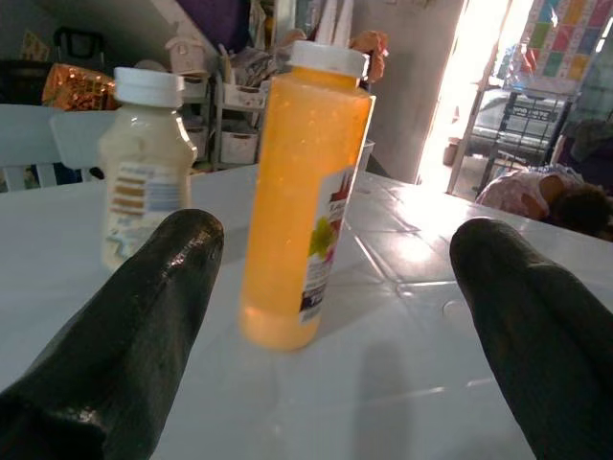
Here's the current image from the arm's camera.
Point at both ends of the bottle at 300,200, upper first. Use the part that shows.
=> 333,44 and 269,348
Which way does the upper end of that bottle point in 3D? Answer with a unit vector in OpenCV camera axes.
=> [0.21, -0.92, -0.34]
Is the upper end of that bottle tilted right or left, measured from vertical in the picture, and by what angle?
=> 12 degrees right
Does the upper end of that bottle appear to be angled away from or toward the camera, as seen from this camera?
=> toward
